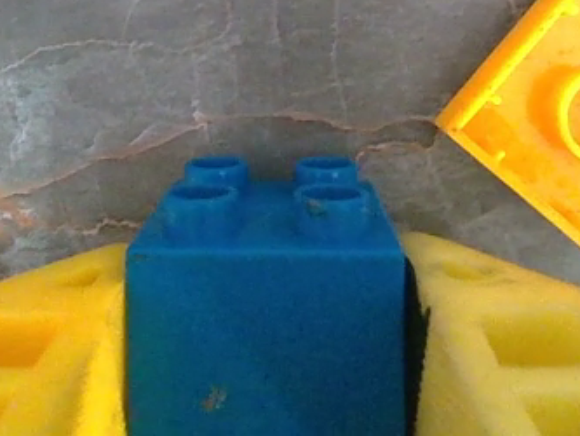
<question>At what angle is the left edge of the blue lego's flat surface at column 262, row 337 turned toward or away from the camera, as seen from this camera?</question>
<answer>4 degrees away</answer>
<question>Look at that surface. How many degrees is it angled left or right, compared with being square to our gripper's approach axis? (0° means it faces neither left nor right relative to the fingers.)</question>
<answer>2 degrees left</answer>
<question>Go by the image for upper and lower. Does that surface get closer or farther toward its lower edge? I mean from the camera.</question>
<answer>farther</answer>
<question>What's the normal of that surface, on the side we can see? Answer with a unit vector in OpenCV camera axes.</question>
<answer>x=-0.02, y=0.24, z=-0.97</answer>
